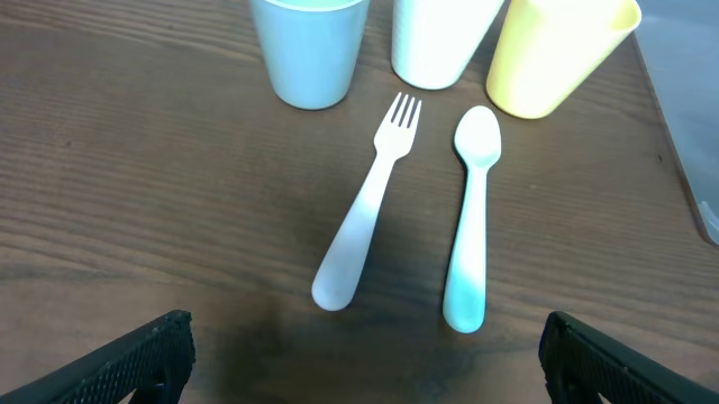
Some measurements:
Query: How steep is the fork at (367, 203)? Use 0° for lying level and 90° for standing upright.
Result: 0°.
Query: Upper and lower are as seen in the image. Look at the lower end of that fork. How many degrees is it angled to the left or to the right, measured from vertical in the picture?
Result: Left by 22°.
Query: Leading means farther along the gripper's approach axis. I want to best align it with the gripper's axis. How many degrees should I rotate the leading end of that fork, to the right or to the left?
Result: Turn it left by 21°.
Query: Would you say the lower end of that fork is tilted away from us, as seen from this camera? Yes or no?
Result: No.
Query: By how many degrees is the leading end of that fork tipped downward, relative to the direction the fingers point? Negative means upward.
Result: -30
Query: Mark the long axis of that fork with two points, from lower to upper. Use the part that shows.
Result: (324, 309) and (410, 96)
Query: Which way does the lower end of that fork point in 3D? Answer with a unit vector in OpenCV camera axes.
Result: (-0.33, 0.78, -0.53)
